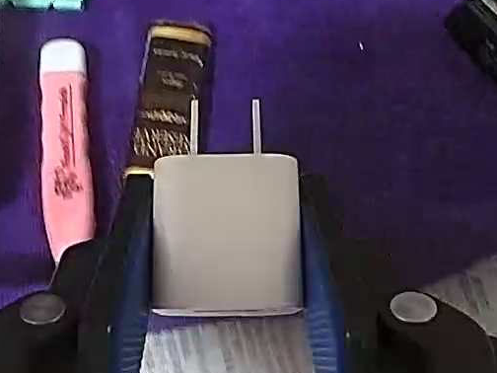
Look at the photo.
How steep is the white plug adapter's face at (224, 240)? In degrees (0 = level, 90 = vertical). 16°
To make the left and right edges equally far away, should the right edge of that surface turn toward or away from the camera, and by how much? 0°
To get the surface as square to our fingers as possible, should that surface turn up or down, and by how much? Turn it down by 33°
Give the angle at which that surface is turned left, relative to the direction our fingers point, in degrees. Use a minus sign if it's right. 1
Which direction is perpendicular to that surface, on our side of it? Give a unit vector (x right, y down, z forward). (0.05, -0.07, -1.00)
